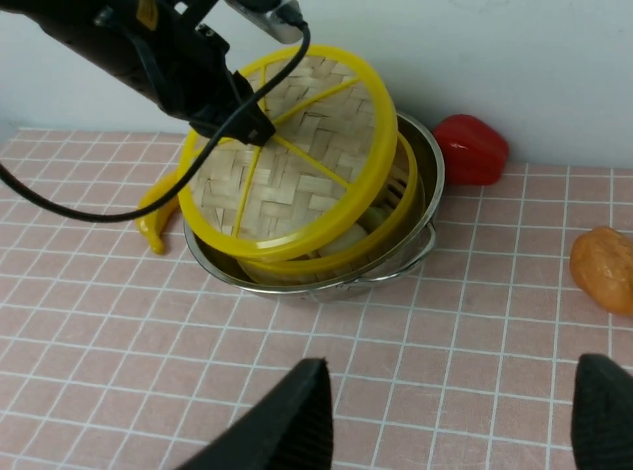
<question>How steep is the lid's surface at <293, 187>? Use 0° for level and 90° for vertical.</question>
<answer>14 degrees</answer>
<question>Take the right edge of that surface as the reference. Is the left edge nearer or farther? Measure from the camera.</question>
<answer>farther</answer>
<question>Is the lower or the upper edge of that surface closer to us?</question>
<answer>lower</answer>
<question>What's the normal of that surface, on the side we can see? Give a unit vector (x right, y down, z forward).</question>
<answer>x=-0.41, y=-0.43, z=-0.80</answer>
